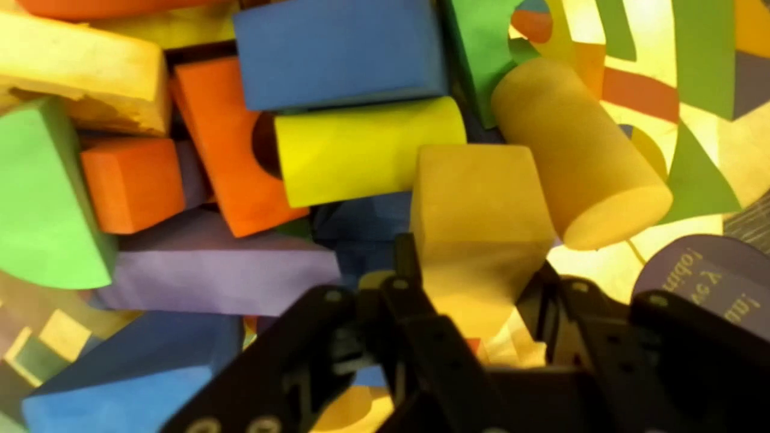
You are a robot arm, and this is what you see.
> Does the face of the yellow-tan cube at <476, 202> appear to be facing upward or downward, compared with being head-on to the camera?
up
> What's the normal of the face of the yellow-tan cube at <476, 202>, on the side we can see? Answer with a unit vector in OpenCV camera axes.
(0.01, -0.56, -0.83)
